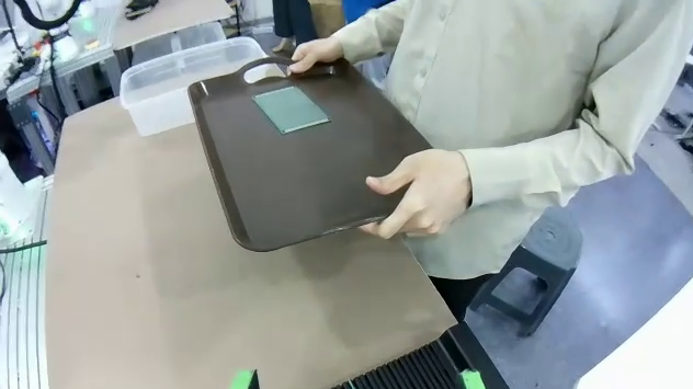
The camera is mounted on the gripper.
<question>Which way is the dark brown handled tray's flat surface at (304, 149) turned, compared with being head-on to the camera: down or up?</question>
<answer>up</answer>
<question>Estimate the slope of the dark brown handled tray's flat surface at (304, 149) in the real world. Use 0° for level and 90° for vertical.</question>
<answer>0°</answer>
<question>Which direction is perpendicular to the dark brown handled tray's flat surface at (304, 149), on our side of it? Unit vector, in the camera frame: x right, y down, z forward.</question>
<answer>(0.06, -0.71, -0.71)</answer>
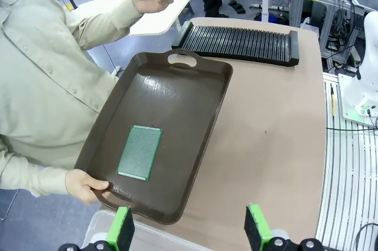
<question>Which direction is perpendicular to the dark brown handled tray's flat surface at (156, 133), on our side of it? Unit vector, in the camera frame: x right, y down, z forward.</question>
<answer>(-0.21, -0.44, -0.87)</answer>
